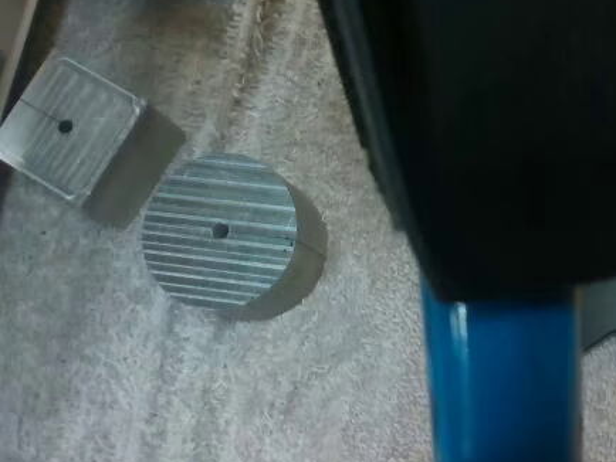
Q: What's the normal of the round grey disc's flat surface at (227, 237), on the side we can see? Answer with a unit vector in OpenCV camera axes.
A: x=-0.31, y=-0.18, z=-0.93
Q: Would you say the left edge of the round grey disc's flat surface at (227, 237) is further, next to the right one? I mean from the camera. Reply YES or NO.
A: YES
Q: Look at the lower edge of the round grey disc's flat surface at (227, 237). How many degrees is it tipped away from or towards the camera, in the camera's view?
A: towards the camera by 11°
